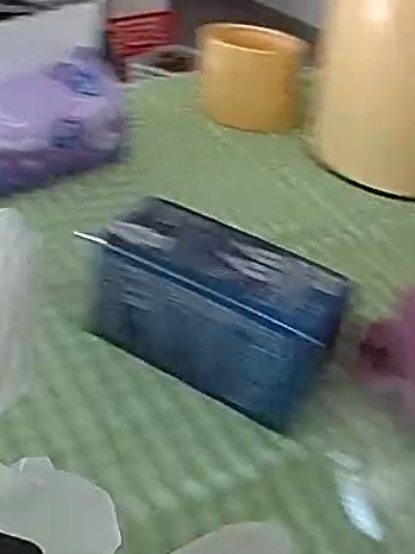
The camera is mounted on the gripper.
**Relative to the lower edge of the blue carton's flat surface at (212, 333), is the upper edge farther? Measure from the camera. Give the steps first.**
Normal (right, down, forward): [-0.47, 0.40, -0.78]
Result: No.

